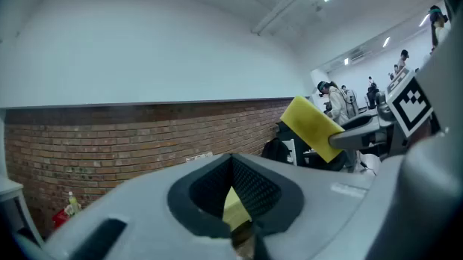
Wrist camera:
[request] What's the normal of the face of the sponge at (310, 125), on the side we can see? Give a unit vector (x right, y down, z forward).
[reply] x=-0.71, y=0.24, z=-0.67
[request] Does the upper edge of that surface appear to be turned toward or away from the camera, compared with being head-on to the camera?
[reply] toward
